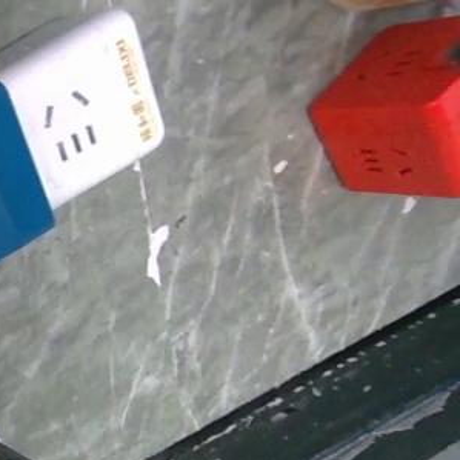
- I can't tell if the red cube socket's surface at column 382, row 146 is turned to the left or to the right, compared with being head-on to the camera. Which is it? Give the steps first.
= Normal (right, down, forward): x=-0.59, y=0.68, z=-0.45
Result: left
